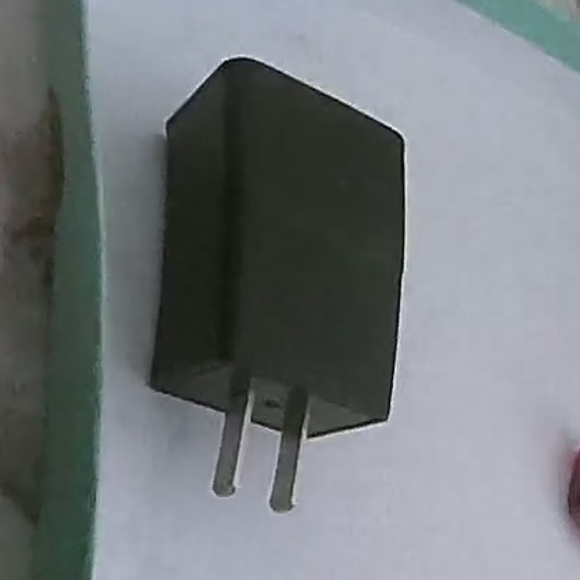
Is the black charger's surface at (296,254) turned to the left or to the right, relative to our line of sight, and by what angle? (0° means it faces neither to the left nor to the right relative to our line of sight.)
38 degrees to the right

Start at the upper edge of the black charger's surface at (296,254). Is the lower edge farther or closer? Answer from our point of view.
closer

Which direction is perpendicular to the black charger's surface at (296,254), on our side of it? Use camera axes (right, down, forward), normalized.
[0.59, -0.20, -0.78]

